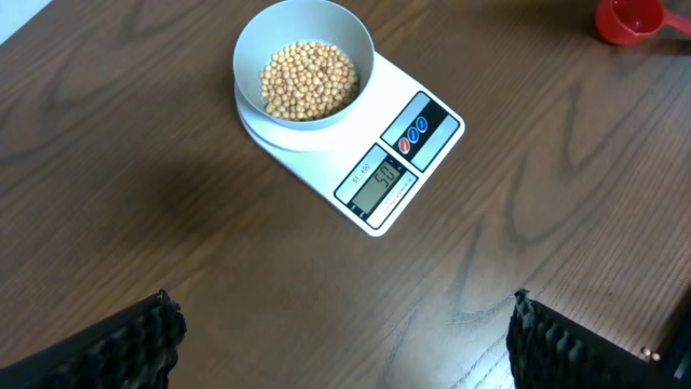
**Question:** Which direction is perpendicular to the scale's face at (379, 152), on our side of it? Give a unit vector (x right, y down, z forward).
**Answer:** x=0.08, y=-0.15, z=-0.98

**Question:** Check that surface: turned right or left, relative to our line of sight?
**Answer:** Right

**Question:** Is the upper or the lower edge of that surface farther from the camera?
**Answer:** The upper edge

